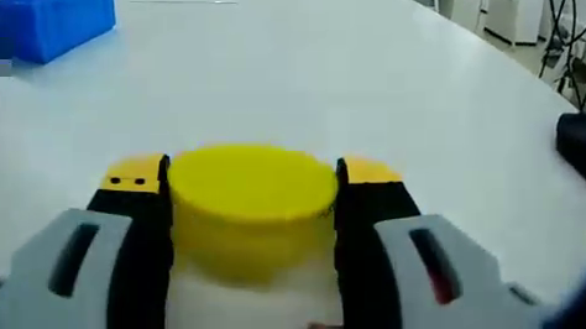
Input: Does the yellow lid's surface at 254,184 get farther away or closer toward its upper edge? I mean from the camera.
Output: farther away
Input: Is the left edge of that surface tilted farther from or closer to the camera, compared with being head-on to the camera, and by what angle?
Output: closer by 3°
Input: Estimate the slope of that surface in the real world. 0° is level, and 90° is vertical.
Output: 10°
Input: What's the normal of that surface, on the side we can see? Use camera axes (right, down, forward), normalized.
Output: [0.09, -0.80, -0.60]
